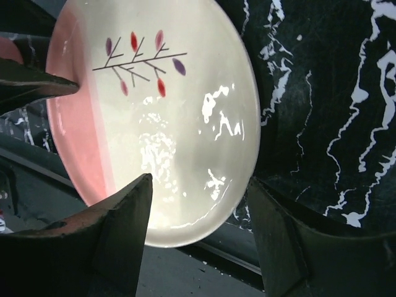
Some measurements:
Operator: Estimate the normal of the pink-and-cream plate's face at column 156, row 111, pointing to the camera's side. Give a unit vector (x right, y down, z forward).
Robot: x=-0.50, y=0.22, z=-0.84
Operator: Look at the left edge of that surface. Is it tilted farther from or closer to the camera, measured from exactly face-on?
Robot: Farther from the camera
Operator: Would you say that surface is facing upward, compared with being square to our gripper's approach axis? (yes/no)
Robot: Yes
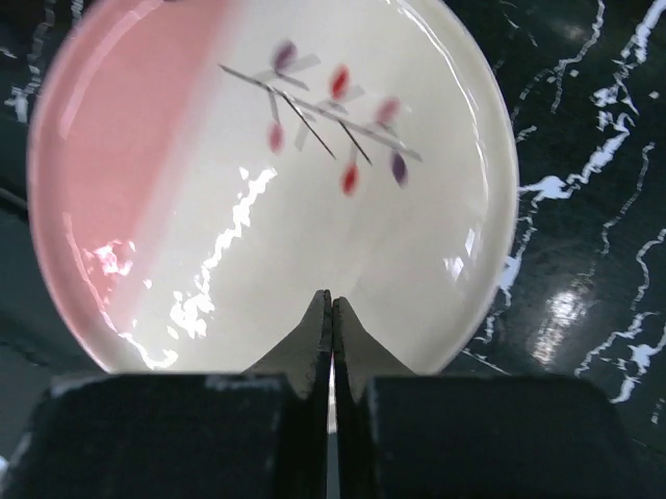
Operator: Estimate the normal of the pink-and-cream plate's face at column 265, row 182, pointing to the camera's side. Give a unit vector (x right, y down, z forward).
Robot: x=-0.11, y=0.10, z=-0.99
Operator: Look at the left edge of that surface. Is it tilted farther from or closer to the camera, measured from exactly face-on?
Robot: Farther from the camera
